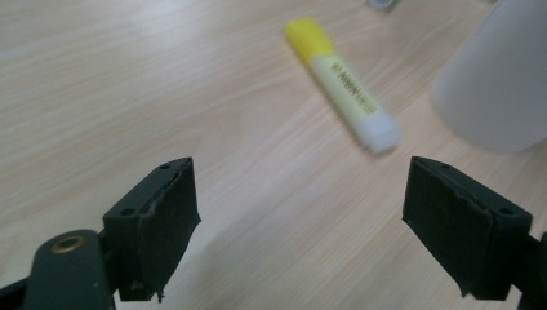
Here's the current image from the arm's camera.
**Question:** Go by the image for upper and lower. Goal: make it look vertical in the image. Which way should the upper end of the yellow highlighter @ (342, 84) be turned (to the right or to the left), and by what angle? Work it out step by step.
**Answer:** Ends: upper (294, 18); lower (389, 149)
Result: turn it right by 36°

